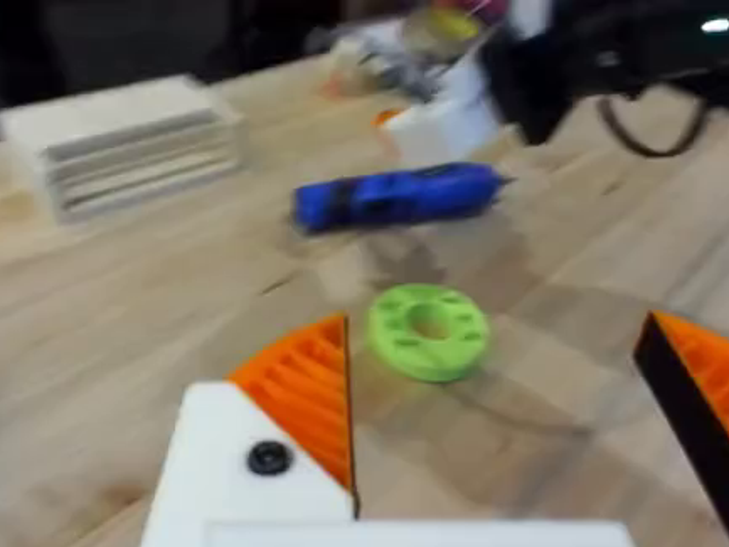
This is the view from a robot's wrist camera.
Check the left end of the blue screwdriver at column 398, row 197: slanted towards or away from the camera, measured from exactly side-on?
Towards
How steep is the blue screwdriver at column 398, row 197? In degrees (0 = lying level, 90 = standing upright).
1°
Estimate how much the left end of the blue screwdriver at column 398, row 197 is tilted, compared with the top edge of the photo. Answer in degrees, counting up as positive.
-6
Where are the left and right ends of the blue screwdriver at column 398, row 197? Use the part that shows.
column 292, row 208 and column 508, row 186
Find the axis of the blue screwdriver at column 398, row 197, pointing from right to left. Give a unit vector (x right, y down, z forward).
[-0.94, 0.13, -0.32]
